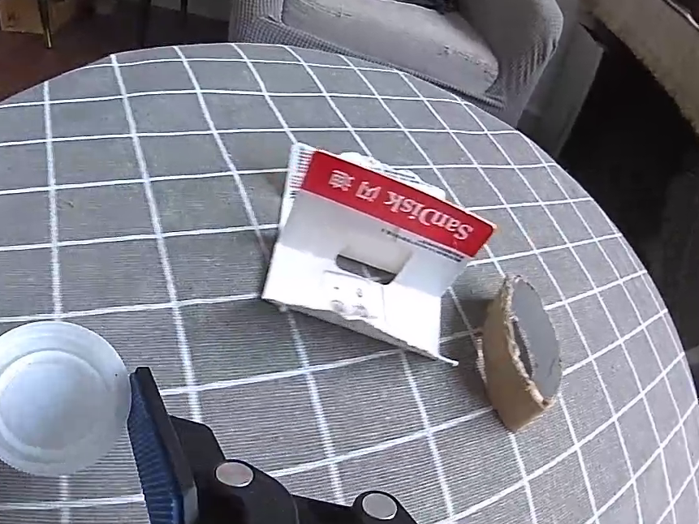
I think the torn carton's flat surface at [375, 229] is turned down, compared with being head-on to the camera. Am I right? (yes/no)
yes
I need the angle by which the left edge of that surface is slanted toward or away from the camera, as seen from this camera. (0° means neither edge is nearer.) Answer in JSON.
{"direction": "none", "degrees": 0}
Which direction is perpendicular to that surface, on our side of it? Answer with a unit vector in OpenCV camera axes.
[-0.06, 0.72, -0.69]
